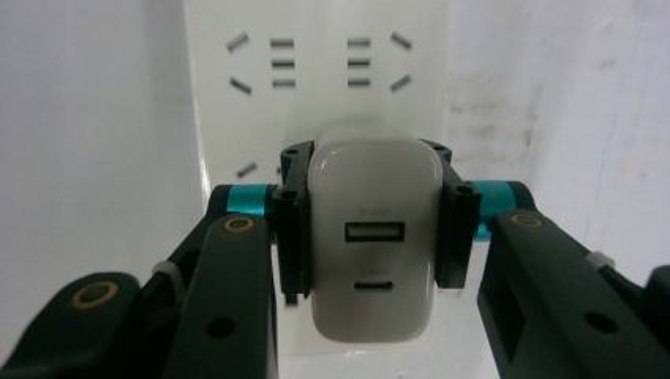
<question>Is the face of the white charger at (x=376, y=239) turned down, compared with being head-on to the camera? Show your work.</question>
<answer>Normal (right, down, forward): (0.00, 0.27, -0.96)
Result: yes</answer>
